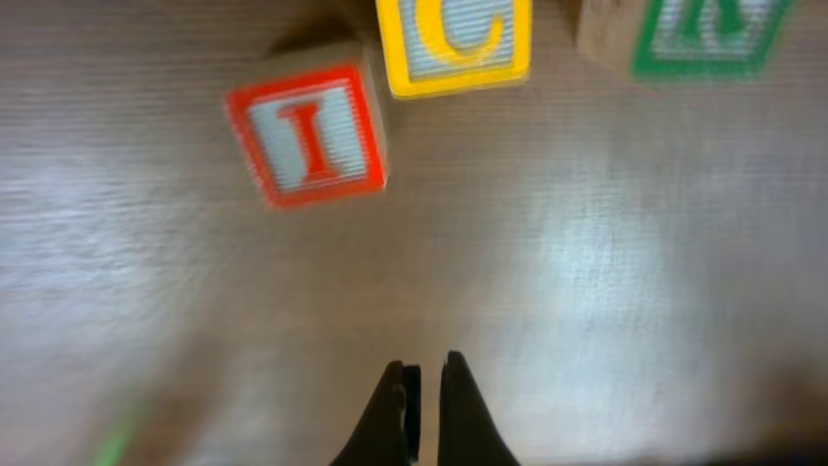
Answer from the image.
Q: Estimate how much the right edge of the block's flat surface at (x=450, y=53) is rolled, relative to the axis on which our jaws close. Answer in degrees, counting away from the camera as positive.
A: 3
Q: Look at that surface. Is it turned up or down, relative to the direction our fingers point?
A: down
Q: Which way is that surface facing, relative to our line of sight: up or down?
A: down
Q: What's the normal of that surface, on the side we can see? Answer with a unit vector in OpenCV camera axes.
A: (0.05, 0.58, -0.81)
